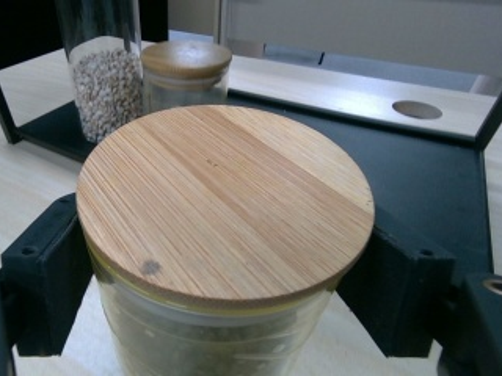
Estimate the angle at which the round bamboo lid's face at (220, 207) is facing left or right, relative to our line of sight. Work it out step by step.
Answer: Normal (right, down, forward): (0.15, -0.74, -0.65)
Result: 8 degrees right
